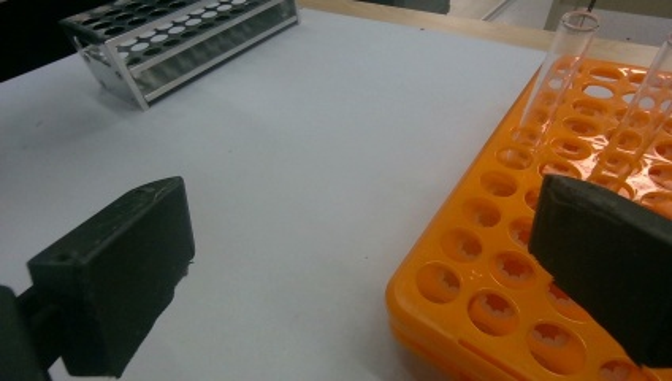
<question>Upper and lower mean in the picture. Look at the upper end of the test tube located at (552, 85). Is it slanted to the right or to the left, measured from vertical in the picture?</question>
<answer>right</answer>
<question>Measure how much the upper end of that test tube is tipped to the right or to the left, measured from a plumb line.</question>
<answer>2 degrees right</answer>
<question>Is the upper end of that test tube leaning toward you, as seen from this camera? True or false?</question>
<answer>true</answer>
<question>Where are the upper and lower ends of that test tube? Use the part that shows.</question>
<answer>(586, 13) and (523, 147)</answer>
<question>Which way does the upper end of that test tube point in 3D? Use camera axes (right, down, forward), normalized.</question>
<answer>x=-0.16, y=-0.53, z=-0.83</answer>
